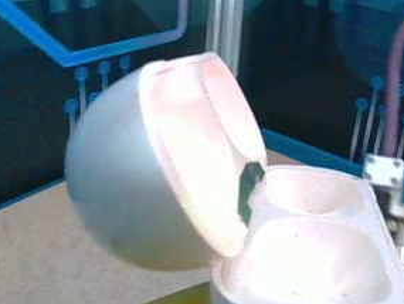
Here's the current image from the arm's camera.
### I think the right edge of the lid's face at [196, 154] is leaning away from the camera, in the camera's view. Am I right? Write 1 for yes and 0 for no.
1

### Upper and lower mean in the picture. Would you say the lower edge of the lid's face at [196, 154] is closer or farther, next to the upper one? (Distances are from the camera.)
closer

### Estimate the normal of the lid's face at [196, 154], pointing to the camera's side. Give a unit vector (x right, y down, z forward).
(0.73, -0.48, -0.48)

